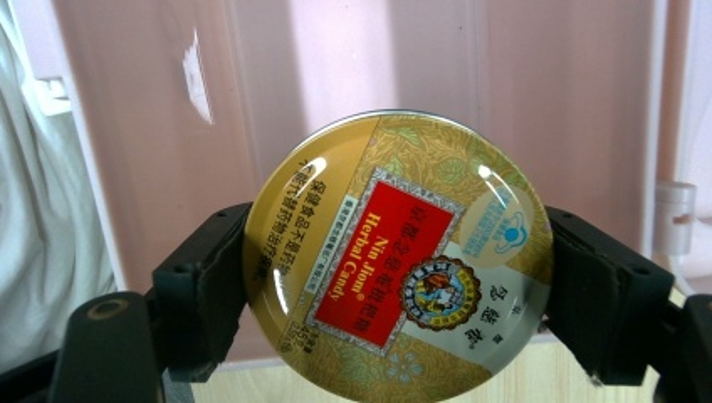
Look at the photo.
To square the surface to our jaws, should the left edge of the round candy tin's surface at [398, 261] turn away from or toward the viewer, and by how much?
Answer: Turn it toward the viewer by 3 degrees.
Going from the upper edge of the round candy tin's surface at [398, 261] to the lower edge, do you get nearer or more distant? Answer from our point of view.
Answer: More distant.
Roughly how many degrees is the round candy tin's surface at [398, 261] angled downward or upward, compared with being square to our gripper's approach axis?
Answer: Upward by 7 degrees.
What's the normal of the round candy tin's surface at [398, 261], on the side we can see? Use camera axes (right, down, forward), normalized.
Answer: (-0.05, 0.19, -0.98)
